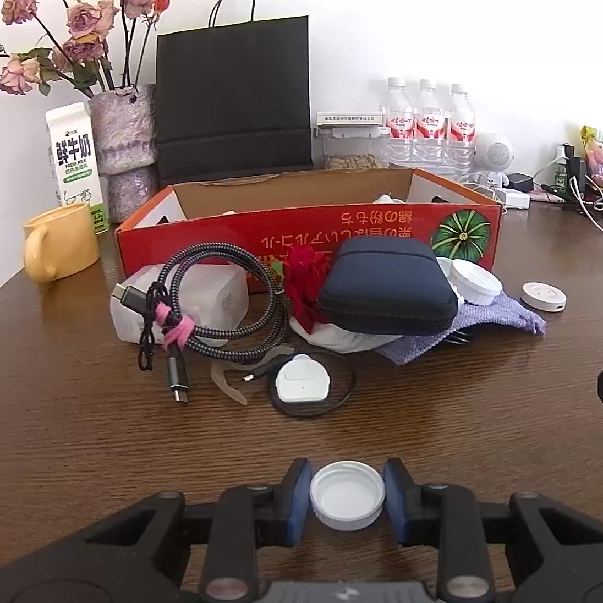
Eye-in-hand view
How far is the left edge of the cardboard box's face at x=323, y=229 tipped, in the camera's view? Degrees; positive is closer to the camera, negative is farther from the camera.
9
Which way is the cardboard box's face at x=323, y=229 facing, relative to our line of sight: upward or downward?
Down
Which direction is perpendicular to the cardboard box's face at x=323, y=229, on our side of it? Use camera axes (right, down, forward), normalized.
x=0.11, y=0.45, z=-0.89
